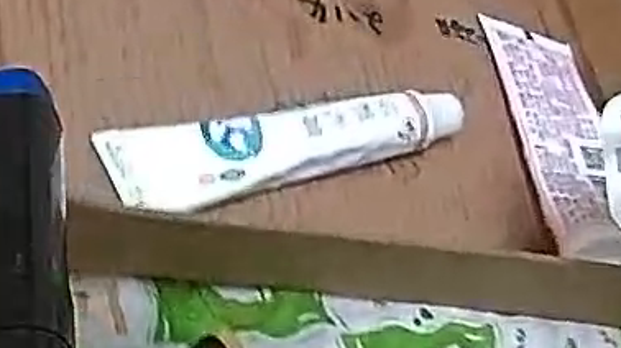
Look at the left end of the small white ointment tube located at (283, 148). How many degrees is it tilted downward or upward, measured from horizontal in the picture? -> 12° down
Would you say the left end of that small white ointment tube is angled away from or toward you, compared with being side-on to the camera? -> toward
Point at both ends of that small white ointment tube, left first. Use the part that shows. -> (102, 189) and (464, 111)
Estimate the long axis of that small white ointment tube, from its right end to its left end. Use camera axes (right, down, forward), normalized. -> [-0.81, 0.19, -0.55]
